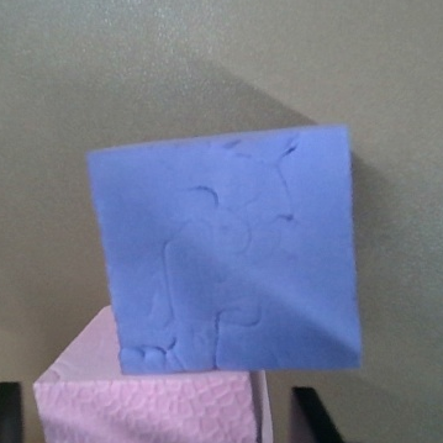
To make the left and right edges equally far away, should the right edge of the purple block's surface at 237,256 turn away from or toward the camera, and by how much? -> Turn it away from the camera by 5°.
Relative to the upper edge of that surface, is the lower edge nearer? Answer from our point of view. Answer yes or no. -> No.
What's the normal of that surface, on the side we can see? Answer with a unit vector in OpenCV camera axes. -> [-0.11, 0.20, -0.97]
